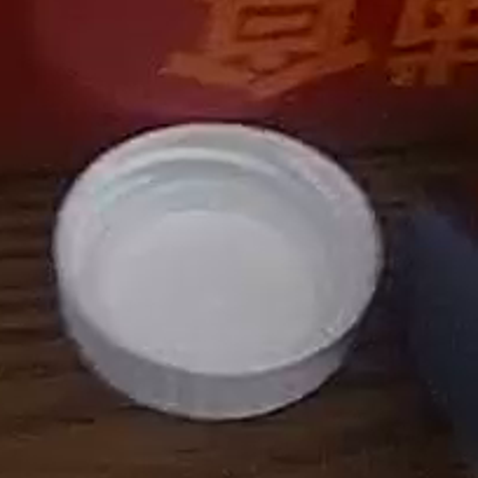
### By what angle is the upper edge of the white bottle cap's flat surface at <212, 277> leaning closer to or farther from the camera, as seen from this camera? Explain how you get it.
Normal (right, down, forward): [0.09, -0.49, -0.87]
Result: farther by 28°

